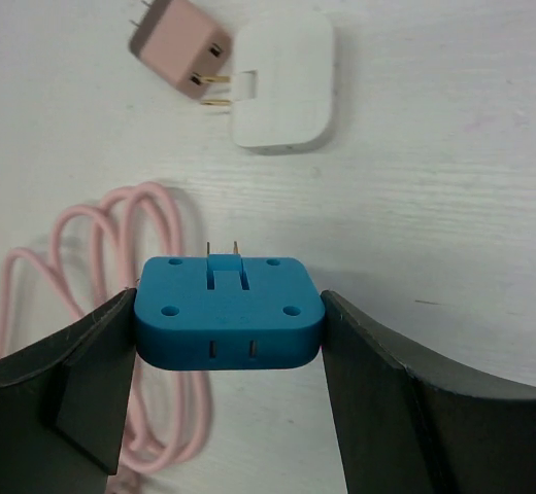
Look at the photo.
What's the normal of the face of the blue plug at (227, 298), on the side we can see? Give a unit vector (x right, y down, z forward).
[0.08, -0.90, -0.43]
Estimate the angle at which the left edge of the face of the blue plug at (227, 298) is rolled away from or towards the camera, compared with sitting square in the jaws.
Towards the camera by 2 degrees.
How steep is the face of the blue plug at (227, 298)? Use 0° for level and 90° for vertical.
68 degrees.
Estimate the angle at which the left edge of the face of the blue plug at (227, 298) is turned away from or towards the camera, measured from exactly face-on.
Towards the camera by 3 degrees.
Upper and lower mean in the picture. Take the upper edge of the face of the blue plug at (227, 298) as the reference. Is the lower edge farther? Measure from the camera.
Nope.
